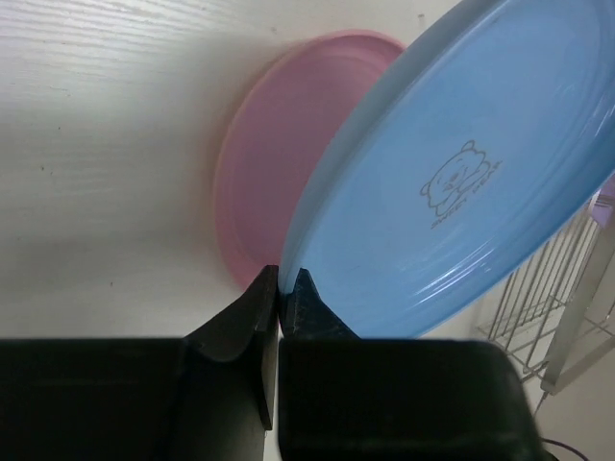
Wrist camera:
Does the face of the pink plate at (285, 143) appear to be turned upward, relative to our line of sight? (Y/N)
N

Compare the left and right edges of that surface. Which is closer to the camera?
left

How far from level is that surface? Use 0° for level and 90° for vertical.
1 deg

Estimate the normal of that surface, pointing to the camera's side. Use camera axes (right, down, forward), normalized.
(0.57, 0.34, -0.75)

